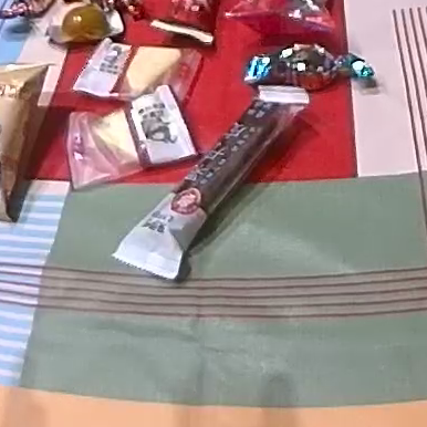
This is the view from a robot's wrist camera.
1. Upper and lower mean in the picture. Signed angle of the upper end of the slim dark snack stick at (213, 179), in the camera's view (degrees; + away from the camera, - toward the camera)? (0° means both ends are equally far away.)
17
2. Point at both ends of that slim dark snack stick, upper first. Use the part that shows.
(292, 84) and (132, 272)
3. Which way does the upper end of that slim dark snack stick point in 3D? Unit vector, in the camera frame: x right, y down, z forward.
x=0.61, y=-0.75, z=0.24
